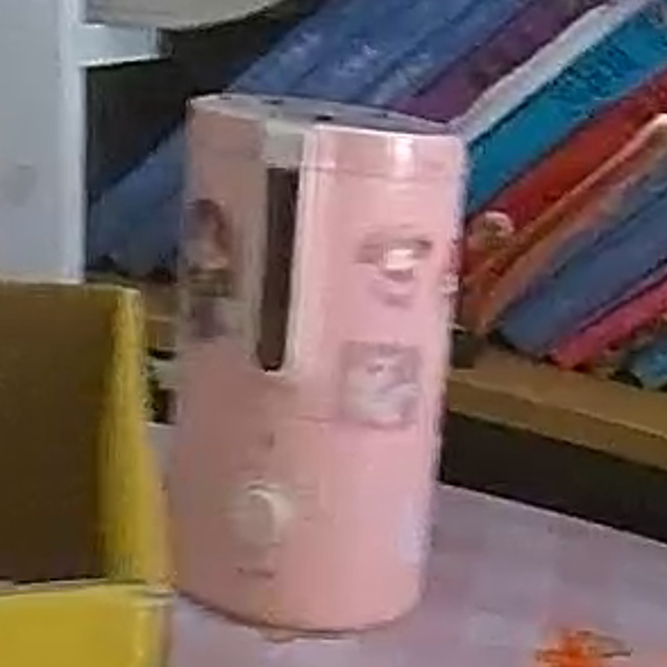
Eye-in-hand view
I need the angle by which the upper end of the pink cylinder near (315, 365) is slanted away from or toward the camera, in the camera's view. toward by 14 degrees
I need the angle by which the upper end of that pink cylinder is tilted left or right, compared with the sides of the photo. right by 3 degrees
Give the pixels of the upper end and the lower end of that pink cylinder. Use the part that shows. (323, 102) and (298, 631)
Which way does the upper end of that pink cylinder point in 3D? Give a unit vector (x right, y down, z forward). (0.08, -0.97, -0.21)
